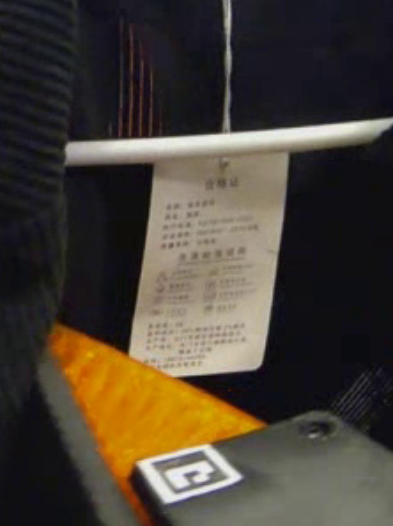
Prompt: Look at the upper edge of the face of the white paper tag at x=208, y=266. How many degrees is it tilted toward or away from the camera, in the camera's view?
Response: 19° toward

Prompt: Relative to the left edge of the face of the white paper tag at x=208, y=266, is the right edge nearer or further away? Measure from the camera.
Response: Further away

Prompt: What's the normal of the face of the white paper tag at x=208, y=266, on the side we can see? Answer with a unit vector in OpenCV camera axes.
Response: [0.19, 0.31, -0.93]

